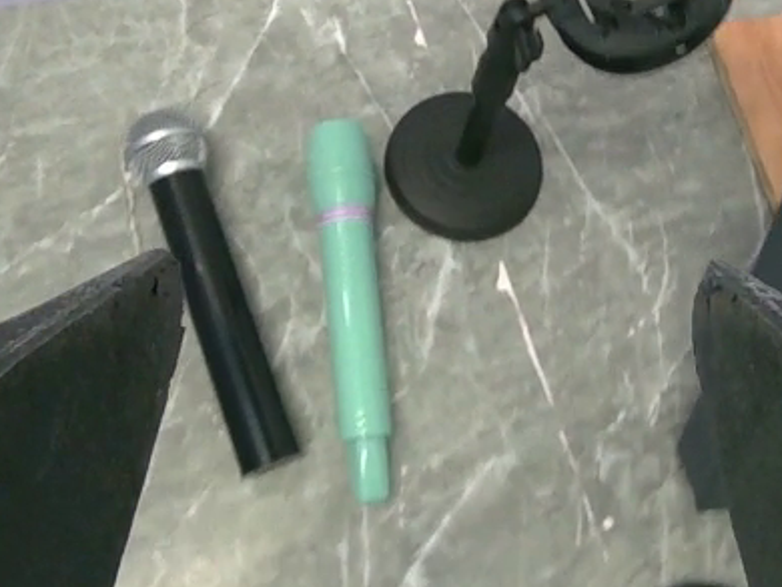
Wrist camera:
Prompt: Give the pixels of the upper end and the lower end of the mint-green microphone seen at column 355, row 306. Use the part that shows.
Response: column 342, row 118 and column 369, row 505

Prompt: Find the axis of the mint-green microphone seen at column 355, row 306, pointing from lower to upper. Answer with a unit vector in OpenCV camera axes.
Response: [-0.09, -0.97, 0.22]

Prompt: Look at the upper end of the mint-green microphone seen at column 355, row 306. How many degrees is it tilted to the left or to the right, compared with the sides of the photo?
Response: 4° to the left.

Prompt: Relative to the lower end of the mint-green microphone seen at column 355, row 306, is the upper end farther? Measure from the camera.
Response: Yes.

